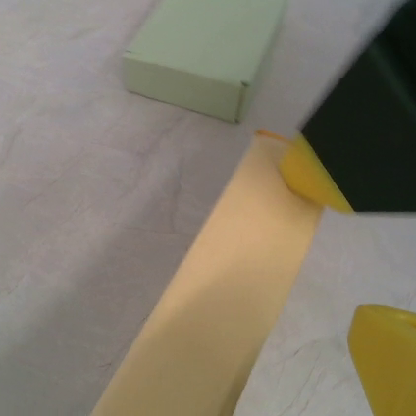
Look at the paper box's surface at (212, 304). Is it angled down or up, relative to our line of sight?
up
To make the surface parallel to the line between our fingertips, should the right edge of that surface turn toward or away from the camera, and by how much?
turn it 1° away from the camera
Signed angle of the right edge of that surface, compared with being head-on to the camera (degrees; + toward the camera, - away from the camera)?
-7
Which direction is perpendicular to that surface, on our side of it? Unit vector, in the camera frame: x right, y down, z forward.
(0.10, -0.50, -0.86)
